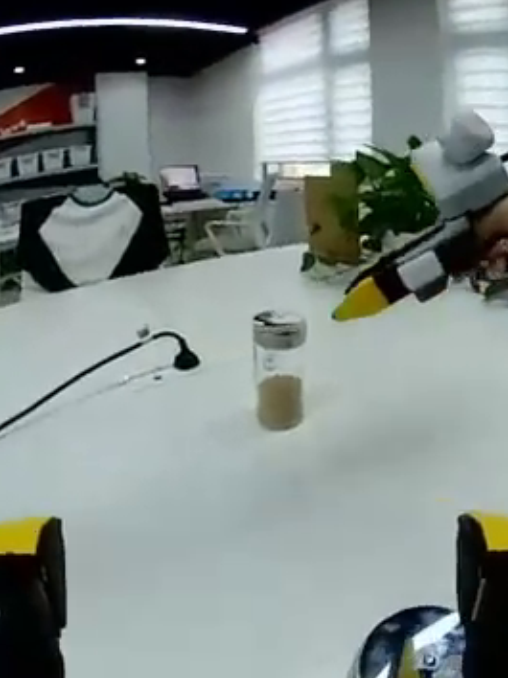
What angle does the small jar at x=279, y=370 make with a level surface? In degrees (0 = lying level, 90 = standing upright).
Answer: 89°
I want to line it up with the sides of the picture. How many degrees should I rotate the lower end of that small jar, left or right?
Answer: Turn it left by 2°
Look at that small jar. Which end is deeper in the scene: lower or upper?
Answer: Lower
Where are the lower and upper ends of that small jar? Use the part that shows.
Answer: x=281, y=430 and x=277, y=310
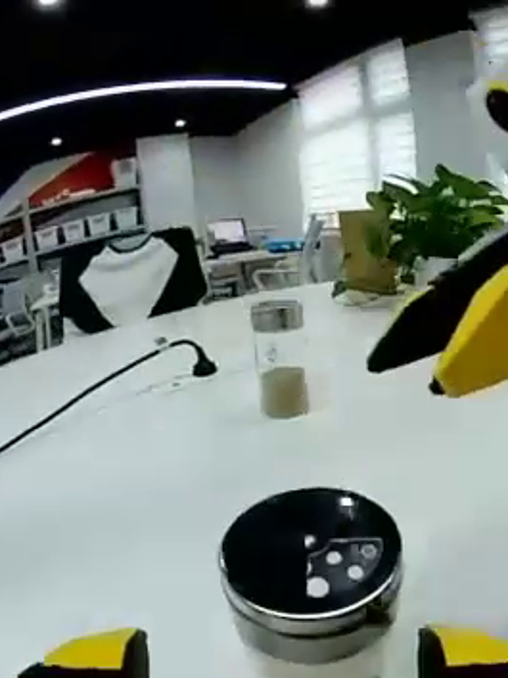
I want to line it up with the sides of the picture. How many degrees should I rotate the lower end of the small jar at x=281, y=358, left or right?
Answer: Turn it left by 4°
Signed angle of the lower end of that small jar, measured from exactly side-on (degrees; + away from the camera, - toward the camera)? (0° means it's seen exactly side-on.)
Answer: 20
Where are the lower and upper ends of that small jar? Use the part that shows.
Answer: x=285, y=418 and x=277, y=299
